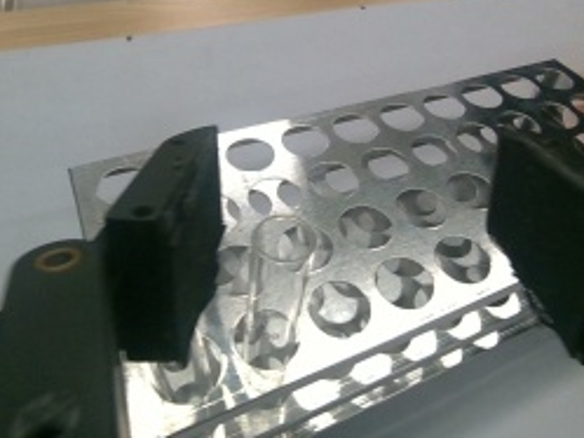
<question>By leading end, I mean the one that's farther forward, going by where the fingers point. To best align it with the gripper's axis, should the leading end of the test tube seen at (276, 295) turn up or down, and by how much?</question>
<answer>Turn it 28 degrees down.</answer>
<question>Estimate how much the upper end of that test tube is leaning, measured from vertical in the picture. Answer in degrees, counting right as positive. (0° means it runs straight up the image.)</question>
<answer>13</answer>
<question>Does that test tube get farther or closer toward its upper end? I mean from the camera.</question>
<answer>Farther.</answer>
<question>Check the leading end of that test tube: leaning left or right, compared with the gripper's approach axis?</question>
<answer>Right.</answer>
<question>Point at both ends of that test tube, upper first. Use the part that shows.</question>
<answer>(294, 216) and (256, 380)</answer>
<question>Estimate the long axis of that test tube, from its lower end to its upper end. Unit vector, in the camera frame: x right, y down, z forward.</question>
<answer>(0.19, -0.78, 0.59)</answer>
